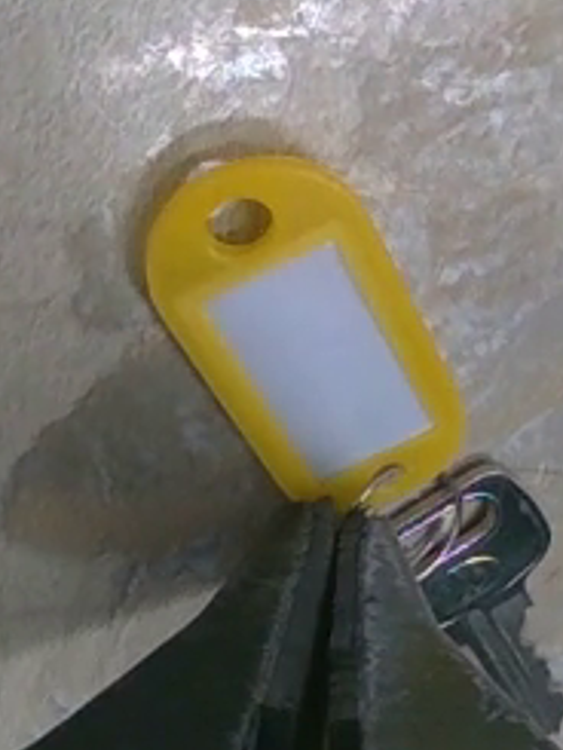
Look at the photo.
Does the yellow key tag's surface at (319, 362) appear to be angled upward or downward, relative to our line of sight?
Down.
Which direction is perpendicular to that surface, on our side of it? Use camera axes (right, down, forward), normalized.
[0.28, 0.55, -0.79]
